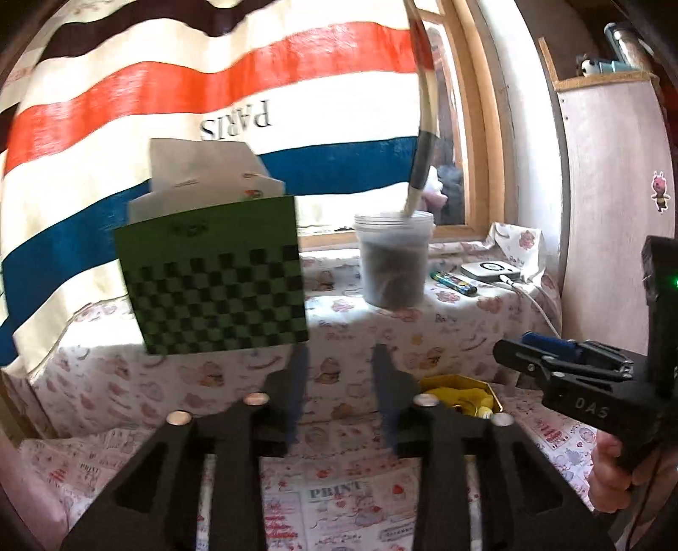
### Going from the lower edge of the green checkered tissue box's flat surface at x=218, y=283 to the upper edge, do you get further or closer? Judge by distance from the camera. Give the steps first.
Normal (right, down, forward): (0.22, 0.33, -0.92)
Result: closer

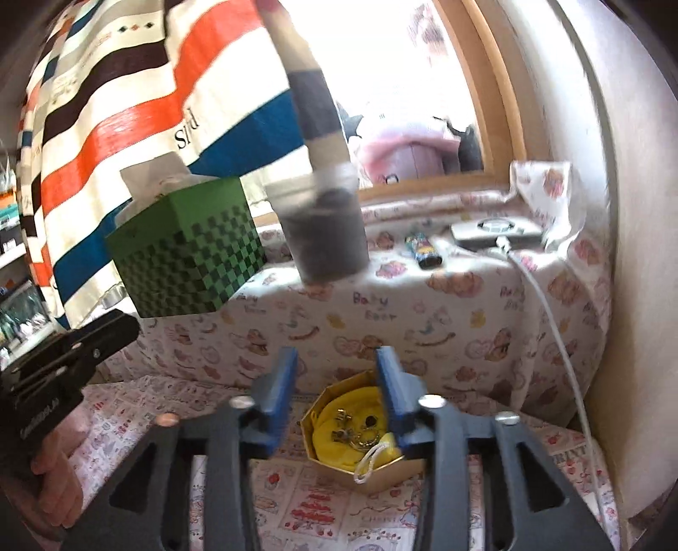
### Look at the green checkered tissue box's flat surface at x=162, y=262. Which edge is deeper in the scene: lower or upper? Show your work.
Normal (right, down, forward): (-0.18, 0.45, -0.88)
Result: lower

